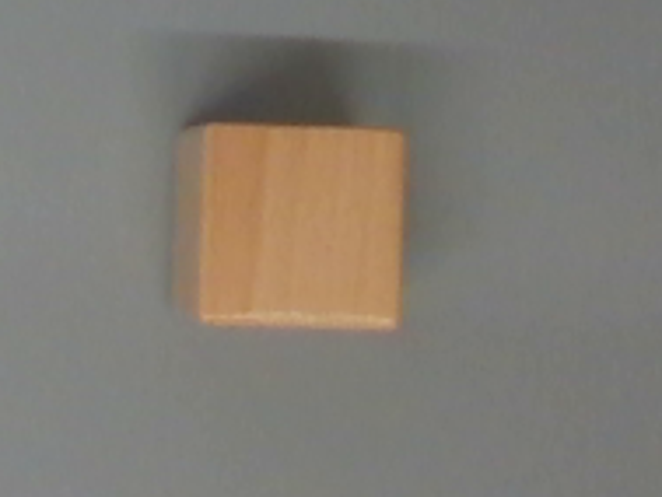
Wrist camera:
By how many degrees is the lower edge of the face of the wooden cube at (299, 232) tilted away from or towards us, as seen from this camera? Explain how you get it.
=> Normal (right, down, forward): (0.22, 0.03, -0.98)
Result: 1 degree away
